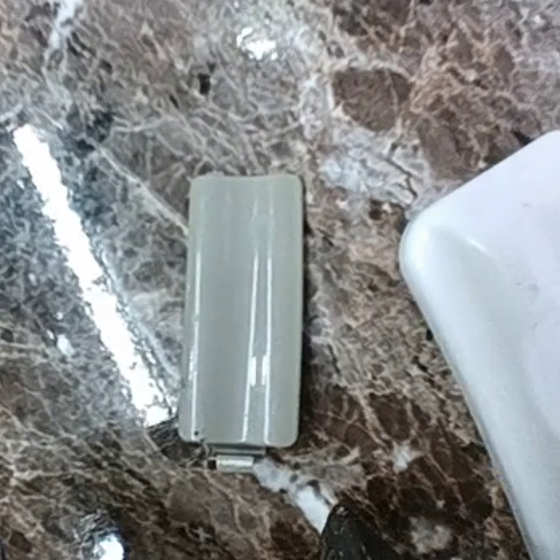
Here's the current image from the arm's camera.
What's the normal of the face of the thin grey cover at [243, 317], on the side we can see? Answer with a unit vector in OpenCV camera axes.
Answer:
(0.02, -0.19, -0.98)
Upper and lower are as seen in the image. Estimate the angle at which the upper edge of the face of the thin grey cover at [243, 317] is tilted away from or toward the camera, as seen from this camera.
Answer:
7° away
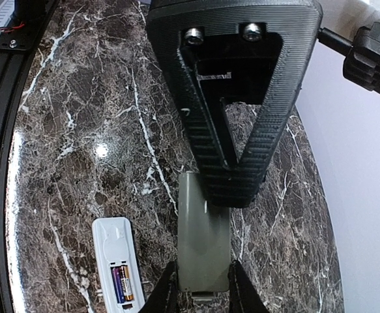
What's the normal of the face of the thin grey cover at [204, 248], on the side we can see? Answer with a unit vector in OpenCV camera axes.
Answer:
(0.01, -0.21, -0.98)
